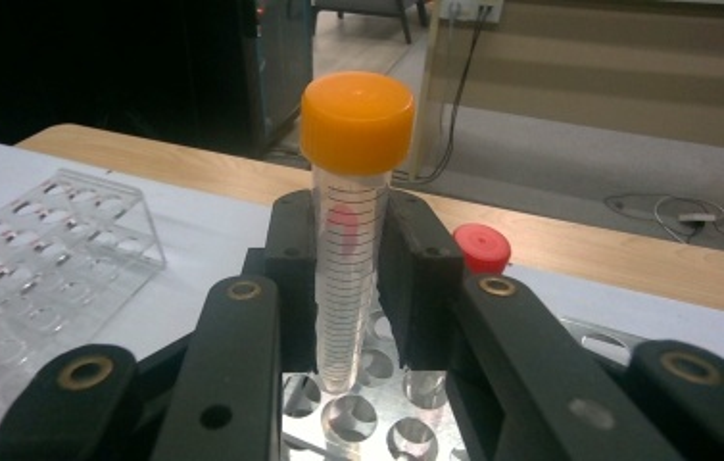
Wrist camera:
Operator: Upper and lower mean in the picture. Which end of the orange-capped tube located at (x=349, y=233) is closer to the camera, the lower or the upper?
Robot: upper
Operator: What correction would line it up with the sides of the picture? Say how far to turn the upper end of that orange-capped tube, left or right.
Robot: turn it 4° left
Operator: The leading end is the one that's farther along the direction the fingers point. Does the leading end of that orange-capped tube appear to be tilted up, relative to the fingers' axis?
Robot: no
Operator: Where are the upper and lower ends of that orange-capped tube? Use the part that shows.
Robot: (x=359, y=73) and (x=338, y=393)
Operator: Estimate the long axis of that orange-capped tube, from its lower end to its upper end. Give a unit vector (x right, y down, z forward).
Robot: [0.07, -0.73, -0.68]
